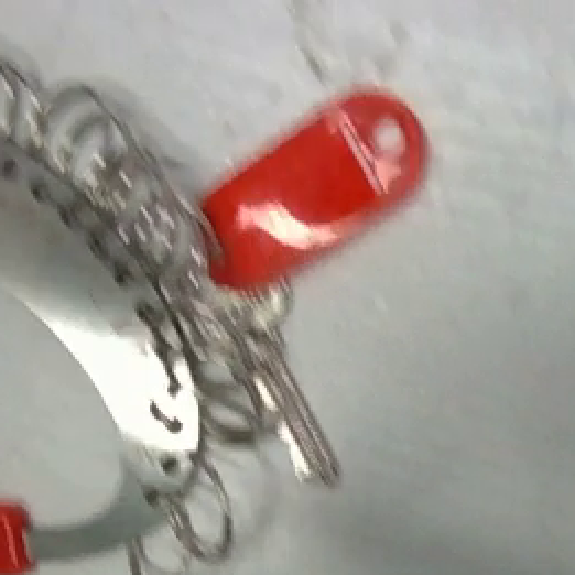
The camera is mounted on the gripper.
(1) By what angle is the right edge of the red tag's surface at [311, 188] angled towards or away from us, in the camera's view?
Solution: 17° towards
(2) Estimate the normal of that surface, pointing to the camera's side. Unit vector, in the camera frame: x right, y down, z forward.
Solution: (-0.31, -0.01, -0.95)
